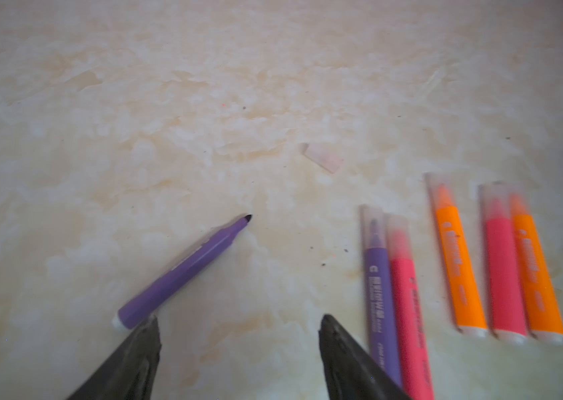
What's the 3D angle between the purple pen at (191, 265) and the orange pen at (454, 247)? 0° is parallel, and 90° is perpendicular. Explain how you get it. Ends: left (115, 328); right (251, 215)
Axis, right to left (right, down, forward): (-0.68, 0.55, -0.48)
Other ends: upper (434, 172); lower (477, 336)
Other axis, lower to upper: (0.11, -0.85, 0.51)
Result: 37 degrees
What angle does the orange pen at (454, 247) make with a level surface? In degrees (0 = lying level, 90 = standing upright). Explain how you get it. Ends: upper (434, 172); lower (477, 336)
Axis, lower to upper (right, down, forward): (0.11, -0.85, 0.51)
Up: (0.22, -0.45, -0.87)
Result: 2 degrees
